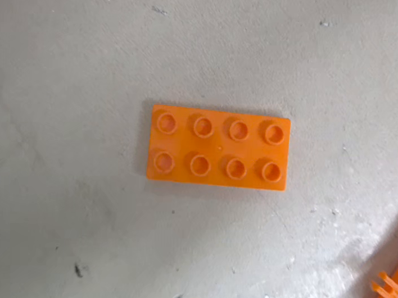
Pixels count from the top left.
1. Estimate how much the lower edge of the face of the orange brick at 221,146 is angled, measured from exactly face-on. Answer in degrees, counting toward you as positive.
1
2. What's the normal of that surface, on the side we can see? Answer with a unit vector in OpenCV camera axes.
[-0.04, -0.02, -1.00]
